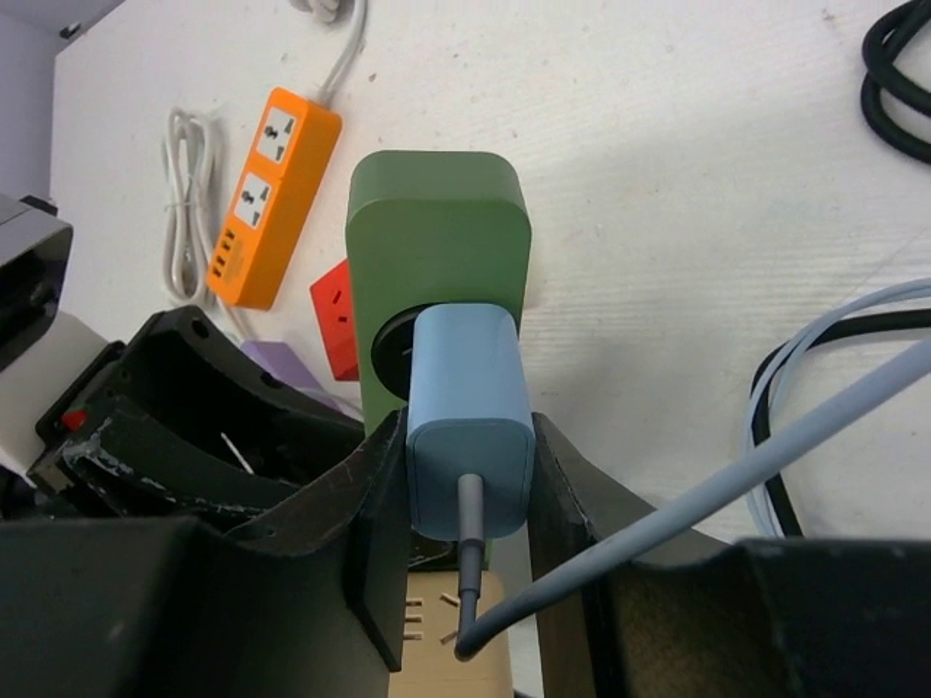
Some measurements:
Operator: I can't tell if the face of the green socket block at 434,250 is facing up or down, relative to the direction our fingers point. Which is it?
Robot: Up
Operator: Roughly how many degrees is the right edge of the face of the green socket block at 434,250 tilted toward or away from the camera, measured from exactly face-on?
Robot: 1 deg away from the camera
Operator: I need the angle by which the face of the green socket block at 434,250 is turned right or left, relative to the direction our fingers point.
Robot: 5 deg right
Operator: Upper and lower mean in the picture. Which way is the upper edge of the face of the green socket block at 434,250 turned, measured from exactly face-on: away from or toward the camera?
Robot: Toward the camera
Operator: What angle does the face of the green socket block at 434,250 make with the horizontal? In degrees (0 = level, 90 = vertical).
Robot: 55 deg
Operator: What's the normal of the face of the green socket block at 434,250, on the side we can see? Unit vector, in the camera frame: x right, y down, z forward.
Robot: x=0.07, y=0.59, z=-0.81
